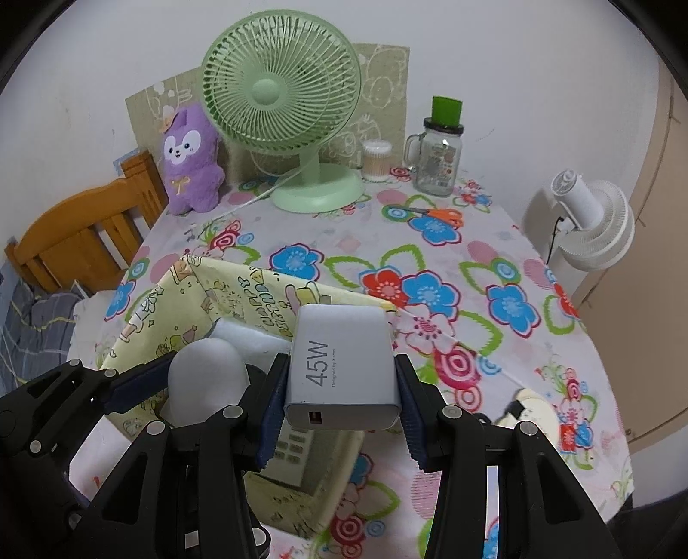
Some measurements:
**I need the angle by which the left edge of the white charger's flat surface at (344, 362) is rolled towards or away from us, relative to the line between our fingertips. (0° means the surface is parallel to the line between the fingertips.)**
towards by 1°

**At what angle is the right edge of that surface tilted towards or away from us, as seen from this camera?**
away by 3°

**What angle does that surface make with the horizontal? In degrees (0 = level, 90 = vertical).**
9°

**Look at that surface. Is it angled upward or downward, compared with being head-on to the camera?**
up

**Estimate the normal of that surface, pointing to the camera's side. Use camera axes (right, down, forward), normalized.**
[0.03, -0.78, -0.63]

